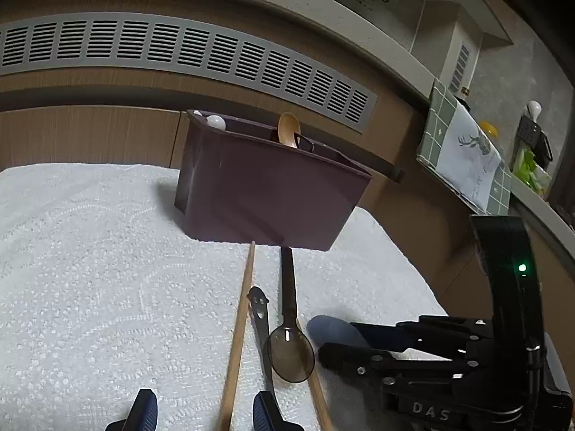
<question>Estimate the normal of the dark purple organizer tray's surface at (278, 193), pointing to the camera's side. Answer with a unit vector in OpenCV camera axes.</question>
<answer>x=0.43, y=0.53, z=-0.73</answer>
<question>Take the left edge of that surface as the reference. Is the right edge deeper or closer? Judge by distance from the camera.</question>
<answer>deeper</answer>
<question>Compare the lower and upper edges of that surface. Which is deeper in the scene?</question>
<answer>lower</answer>
